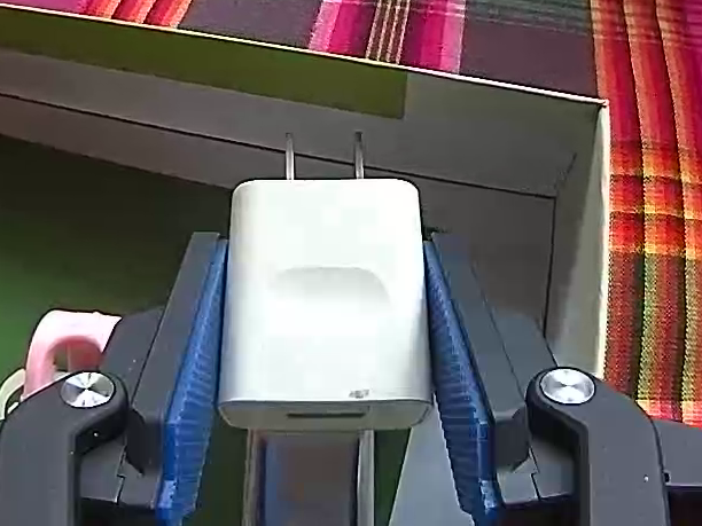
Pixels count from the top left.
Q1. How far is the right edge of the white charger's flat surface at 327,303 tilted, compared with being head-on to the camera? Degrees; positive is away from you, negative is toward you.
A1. 2

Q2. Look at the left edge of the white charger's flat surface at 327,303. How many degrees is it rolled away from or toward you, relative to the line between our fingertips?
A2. 1 deg toward me

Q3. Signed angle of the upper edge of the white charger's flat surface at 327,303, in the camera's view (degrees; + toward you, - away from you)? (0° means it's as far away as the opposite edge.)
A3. -20

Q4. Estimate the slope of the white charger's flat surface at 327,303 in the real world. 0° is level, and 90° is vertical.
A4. 3 deg

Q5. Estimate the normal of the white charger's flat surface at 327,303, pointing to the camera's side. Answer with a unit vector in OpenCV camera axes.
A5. [0.06, -0.40, -0.91]

